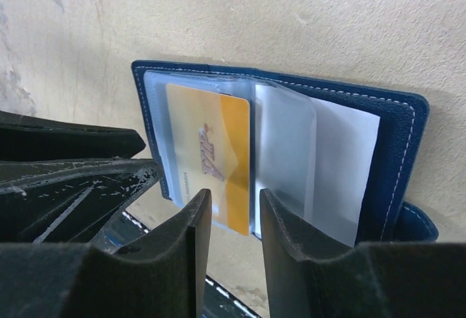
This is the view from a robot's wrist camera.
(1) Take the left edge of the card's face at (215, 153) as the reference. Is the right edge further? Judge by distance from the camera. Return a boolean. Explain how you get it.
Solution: Normal (right, down, forward): (-0.59, 0.41, -0.70)
Result: False
